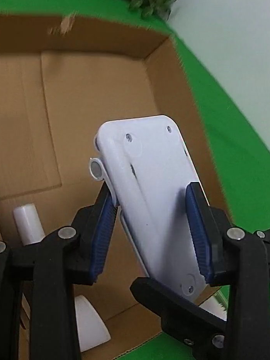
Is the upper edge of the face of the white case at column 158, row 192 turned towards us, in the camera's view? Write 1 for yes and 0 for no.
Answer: 0
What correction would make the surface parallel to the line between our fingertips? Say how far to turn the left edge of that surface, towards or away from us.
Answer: turn it away from us by 37°
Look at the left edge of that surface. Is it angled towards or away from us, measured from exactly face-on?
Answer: towards
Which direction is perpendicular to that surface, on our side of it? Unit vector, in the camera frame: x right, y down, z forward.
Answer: [0.56, -0.23, -0.79]
